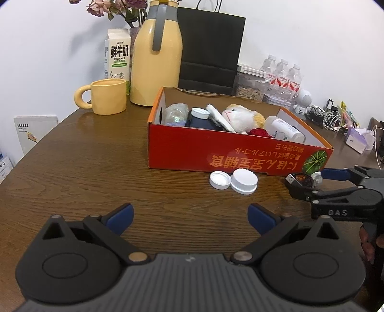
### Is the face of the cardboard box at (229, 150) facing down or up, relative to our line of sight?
Down

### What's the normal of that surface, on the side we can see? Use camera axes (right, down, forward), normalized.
x=0.06, y=0.60, z=-0.80

